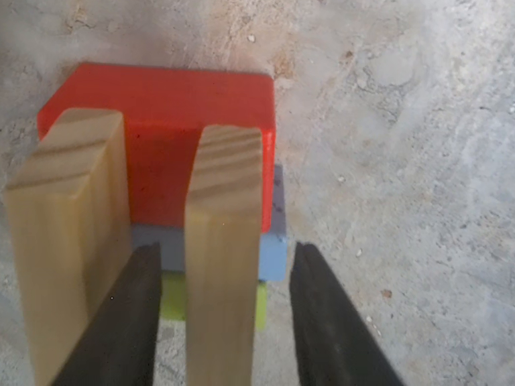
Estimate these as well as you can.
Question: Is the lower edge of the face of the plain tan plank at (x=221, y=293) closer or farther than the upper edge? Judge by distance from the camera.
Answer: farther

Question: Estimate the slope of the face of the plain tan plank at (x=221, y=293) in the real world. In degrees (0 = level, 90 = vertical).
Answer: 2 deg

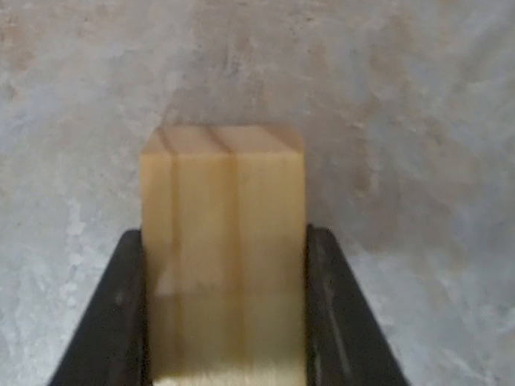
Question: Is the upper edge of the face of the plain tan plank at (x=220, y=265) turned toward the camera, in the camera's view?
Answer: yes

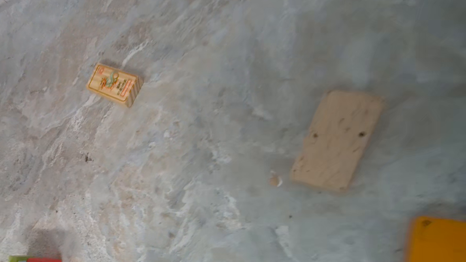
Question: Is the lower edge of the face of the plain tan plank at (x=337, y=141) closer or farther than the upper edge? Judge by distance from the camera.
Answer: closer

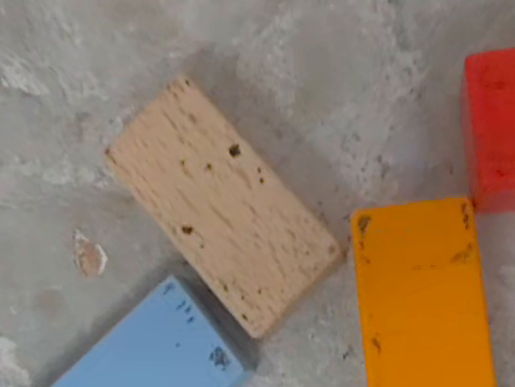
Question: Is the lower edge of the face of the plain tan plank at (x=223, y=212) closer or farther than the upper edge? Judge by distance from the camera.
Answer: closer

